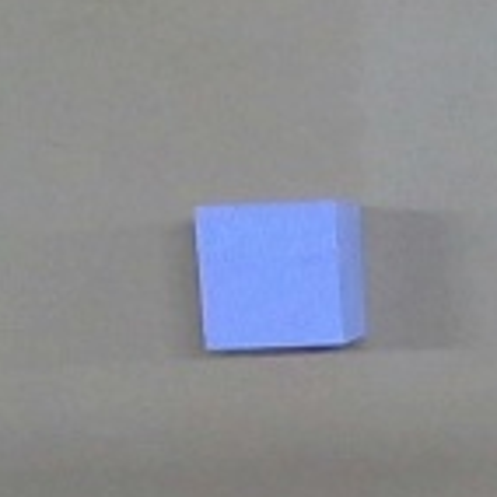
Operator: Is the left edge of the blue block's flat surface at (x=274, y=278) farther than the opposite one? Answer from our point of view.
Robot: Yep.
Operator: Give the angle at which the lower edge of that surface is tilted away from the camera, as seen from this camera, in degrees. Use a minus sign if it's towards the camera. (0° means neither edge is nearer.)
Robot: -1
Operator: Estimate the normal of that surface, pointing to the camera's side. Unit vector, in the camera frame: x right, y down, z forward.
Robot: [-0.25, -0.04, -0.97]
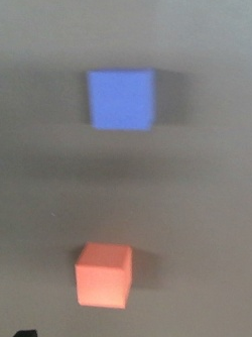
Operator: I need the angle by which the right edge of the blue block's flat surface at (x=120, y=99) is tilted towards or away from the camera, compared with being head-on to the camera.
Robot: Towards the camera by 14°.
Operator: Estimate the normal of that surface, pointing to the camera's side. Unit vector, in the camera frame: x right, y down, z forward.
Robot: [-0.23, 0.29, -0.93]
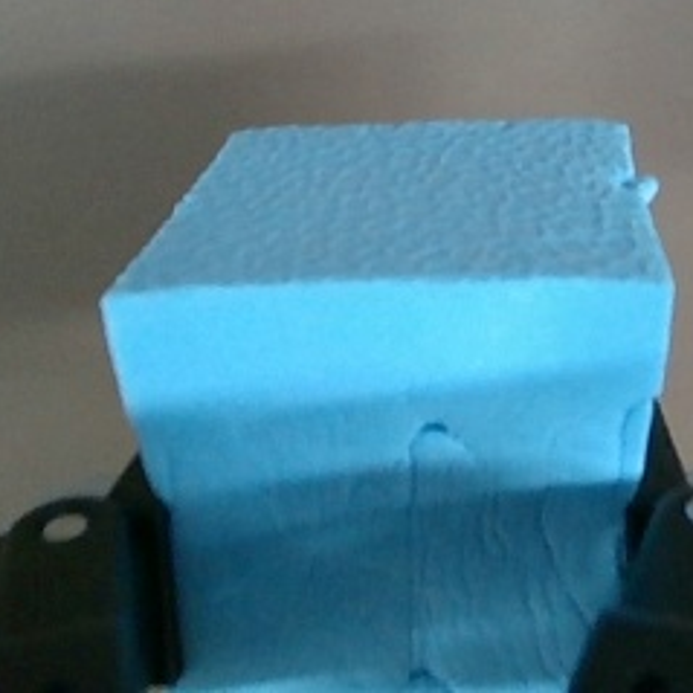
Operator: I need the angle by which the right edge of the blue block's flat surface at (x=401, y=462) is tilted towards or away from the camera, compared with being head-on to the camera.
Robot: Towards the camera by 6°.
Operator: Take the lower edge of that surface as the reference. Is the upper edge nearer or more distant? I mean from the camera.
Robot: Nearer.
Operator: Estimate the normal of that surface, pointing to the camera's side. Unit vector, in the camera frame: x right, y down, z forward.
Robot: [-0.13, 0.53, -0.84]
